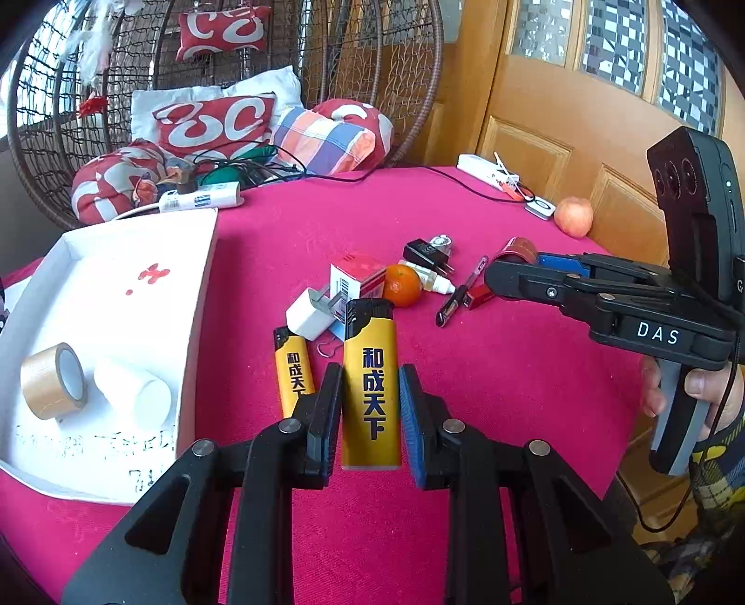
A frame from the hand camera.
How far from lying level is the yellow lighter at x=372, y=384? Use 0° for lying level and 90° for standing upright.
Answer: 14 degrees.
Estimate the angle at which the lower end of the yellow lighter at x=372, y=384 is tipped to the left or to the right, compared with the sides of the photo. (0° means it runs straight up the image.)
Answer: To the right by 2 degrees.
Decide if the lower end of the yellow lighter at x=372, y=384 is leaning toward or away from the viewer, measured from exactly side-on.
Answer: Toward the viewer.
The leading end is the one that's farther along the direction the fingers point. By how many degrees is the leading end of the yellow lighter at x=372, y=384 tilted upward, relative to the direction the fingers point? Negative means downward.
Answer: 43
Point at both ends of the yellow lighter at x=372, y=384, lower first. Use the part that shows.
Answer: x=375, y=470 and x=369, y=298
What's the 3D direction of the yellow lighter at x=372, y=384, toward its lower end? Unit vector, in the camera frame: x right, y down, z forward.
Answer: x=0.04, y=0.85, z=-0.53
